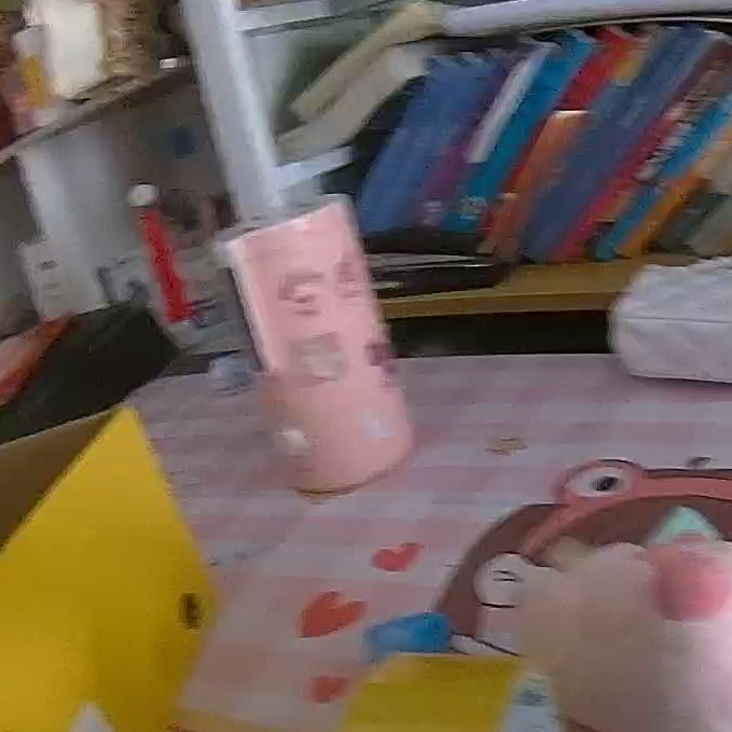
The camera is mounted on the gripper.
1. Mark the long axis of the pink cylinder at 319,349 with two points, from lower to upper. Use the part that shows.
360,484 and 283,213
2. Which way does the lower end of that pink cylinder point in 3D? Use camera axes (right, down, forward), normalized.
x=0.26, y=0.91, z=0.31
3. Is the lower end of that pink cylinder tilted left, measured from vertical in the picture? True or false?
false
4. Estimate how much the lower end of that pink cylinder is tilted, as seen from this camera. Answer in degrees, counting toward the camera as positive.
-17
